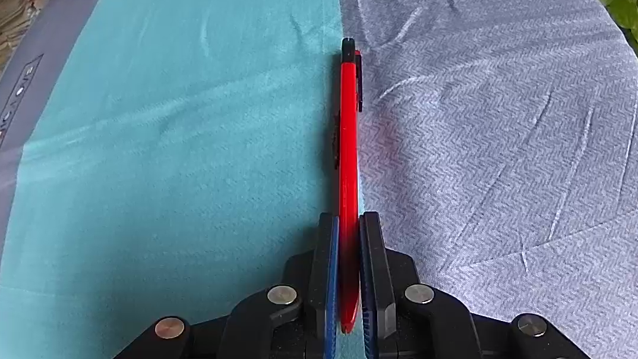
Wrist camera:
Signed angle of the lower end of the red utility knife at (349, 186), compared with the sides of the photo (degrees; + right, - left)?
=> 0
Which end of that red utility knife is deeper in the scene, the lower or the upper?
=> the upper end
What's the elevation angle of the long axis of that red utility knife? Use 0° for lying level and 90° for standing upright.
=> 3 degrees
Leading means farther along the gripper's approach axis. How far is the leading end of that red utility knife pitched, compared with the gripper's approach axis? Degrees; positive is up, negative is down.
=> 40
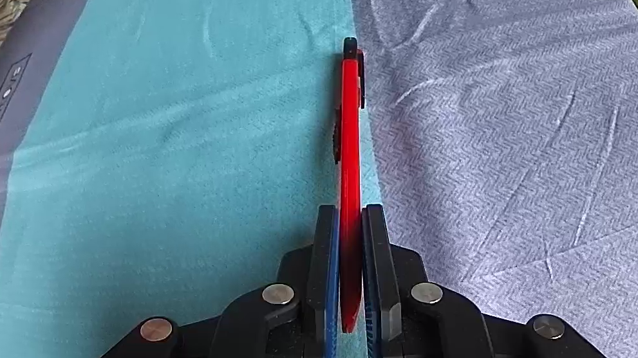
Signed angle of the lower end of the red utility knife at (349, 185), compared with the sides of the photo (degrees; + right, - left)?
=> 0
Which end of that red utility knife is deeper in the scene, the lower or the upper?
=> the upper end
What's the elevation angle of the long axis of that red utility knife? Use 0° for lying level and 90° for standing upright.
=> 7 degrees
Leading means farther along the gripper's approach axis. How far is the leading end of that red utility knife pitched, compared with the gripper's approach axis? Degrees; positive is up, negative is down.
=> 33
